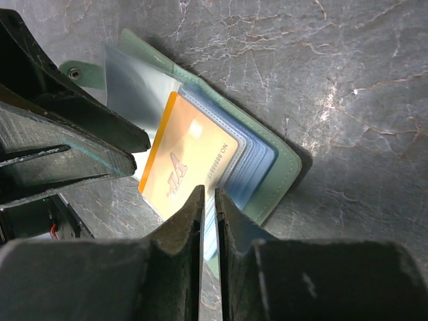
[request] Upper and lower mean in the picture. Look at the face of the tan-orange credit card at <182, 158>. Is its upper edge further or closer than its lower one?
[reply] closer
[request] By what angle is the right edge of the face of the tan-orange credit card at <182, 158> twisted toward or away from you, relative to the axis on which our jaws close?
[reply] 36° toward
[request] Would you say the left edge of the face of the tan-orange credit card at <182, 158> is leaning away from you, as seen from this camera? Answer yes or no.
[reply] yes
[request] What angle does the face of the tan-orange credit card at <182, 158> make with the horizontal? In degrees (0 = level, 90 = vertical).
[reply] 7°
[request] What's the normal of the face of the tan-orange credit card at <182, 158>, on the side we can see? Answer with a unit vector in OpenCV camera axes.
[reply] (-0.58, 0.22, -0.78)
